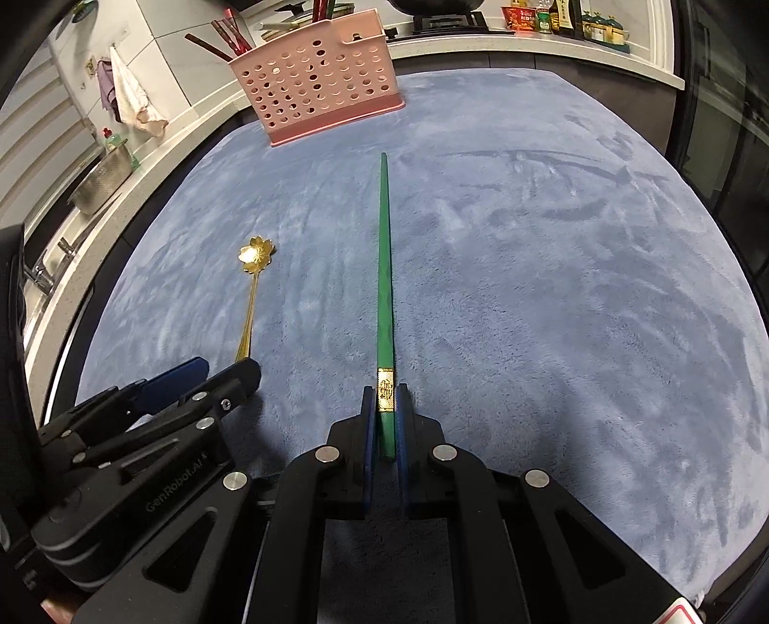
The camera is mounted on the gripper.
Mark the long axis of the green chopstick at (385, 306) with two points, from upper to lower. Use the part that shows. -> (384, 153) and (386, 459)
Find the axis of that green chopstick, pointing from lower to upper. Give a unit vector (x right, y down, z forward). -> x=0.00, y=-0.83, z=0.56
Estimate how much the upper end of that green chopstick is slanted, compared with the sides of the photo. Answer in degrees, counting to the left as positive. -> 0
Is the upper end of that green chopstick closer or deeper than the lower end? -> Deeper
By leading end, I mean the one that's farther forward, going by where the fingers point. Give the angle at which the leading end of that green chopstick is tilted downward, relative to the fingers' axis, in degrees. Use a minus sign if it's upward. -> -43
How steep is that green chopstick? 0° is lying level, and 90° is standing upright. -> 2°
